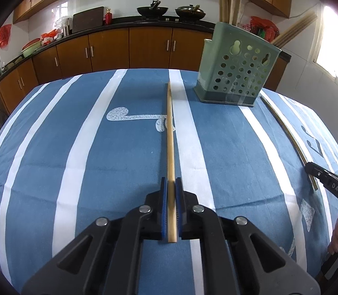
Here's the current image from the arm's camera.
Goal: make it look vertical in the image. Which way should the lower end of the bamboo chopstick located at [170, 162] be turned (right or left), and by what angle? turn it 1° left
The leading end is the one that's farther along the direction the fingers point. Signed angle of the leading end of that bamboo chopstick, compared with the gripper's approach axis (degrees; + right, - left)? -1
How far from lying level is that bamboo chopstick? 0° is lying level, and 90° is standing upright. 0°
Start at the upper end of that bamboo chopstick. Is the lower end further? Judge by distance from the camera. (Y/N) N
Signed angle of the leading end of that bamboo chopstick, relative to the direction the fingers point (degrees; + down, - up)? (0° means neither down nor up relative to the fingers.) -37
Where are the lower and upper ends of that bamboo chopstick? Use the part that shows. [172, 242] and [168, 82]
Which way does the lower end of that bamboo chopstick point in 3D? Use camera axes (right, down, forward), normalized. x=0.01, y=0.78, z=-0.62
